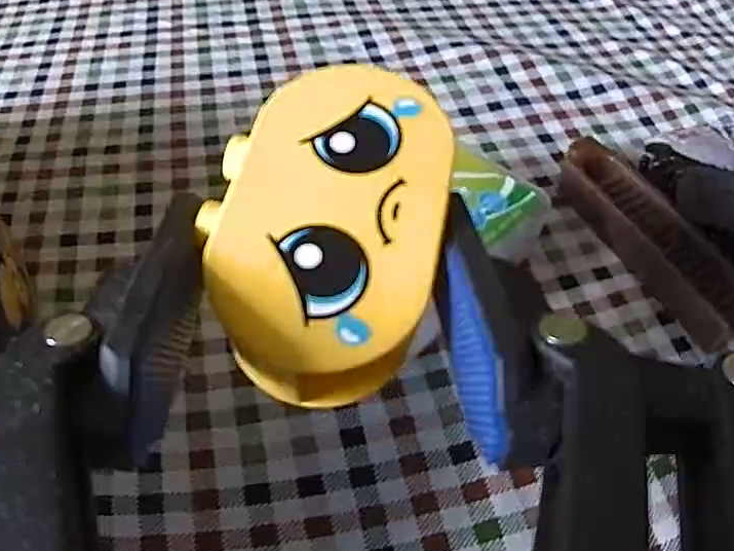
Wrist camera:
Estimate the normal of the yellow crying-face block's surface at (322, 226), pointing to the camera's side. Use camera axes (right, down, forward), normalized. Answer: (0.06, -0.32, -0.95)
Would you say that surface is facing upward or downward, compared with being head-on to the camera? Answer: Up.
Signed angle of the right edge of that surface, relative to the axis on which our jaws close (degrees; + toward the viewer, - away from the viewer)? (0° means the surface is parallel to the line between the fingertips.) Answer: 1
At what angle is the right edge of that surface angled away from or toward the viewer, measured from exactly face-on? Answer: 0 degrees.
